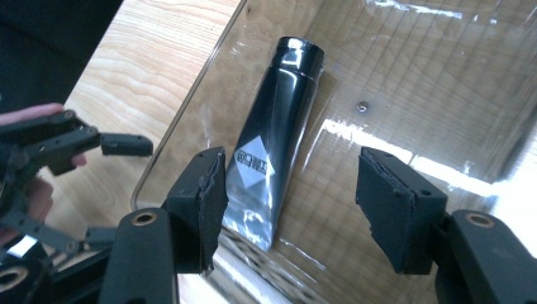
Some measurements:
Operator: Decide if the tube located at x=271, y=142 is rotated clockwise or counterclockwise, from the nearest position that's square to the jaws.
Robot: clockwise
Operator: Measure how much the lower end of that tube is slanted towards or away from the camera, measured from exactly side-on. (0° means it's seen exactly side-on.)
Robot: 5° away from the camera
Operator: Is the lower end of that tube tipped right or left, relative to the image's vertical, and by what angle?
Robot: 17° left
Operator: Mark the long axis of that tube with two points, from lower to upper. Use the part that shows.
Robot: x=240, y=242 and x=302, y=39
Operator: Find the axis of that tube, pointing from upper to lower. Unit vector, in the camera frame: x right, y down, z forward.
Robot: (-0.29, 0.95, 0.11)
